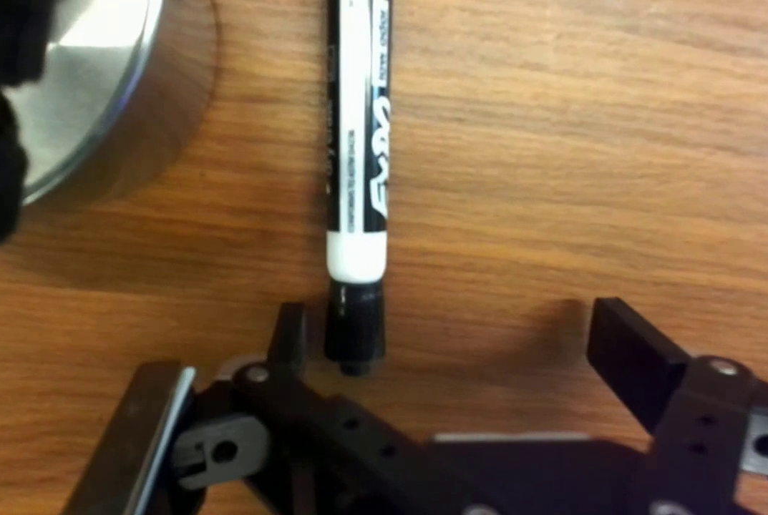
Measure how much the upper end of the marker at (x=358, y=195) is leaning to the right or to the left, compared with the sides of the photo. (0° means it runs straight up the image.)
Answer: To the right by 1°
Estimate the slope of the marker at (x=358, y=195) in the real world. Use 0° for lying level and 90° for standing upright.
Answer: 3°
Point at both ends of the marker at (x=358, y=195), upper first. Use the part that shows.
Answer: (x=361, y=0) and (x=355, y=375)
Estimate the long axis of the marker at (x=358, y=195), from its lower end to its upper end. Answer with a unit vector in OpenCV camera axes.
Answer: [0.03, -0.98, -0.21]
